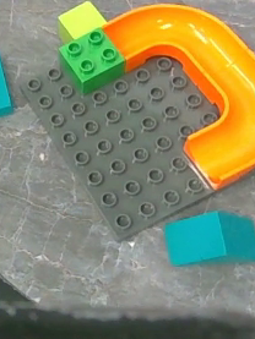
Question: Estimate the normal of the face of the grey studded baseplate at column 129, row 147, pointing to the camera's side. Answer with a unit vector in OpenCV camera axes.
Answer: x=0.07, y=-0.35, z=-0.93

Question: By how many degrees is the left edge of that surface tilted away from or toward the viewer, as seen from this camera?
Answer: 4 deg toward

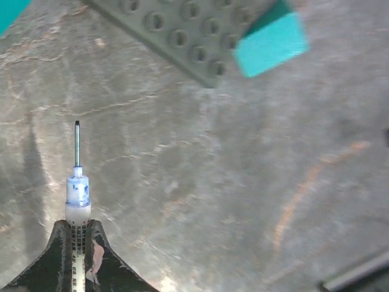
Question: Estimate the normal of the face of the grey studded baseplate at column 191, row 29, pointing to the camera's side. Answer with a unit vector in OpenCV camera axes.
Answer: x=0.62, y=0.16, z=-0.77

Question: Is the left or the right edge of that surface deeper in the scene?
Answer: right

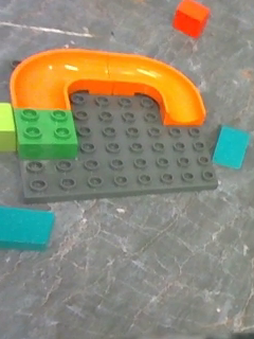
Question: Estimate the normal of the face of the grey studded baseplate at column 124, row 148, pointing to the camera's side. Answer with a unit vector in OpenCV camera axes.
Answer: x=0.12, y=-0.54, z=-0.83

